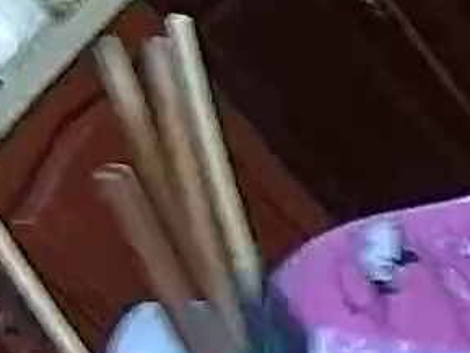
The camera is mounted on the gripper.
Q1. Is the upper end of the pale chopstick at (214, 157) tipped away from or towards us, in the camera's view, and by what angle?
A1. 2° away.

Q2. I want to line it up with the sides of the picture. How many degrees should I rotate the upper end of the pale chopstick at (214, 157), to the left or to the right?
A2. Turn it 15° right.

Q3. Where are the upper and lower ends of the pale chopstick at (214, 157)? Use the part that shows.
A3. (179, 12) and (257, 301)

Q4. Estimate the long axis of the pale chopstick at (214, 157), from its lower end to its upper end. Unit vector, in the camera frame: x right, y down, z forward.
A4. [-0.31, -0.95, 0.01]

